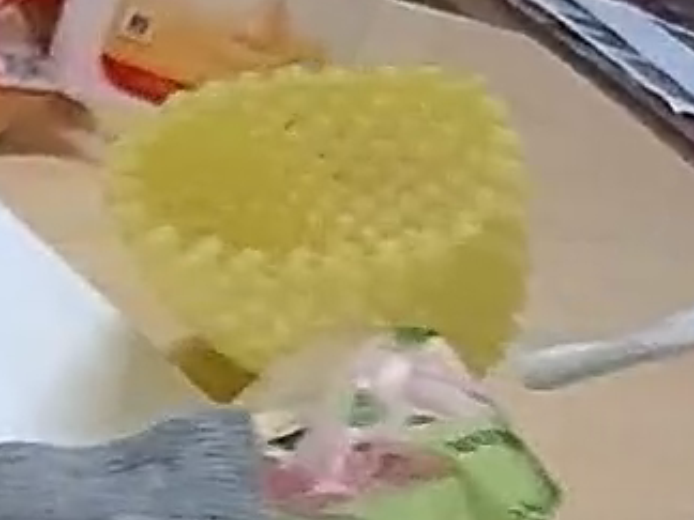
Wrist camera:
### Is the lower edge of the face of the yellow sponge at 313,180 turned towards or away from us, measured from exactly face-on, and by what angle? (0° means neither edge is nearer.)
towards by 6°

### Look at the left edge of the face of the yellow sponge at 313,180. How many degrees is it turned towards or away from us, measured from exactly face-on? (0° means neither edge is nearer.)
away by 4°

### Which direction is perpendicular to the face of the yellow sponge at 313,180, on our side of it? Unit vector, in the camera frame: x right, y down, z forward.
[-0.04, -0.05, -1.00]

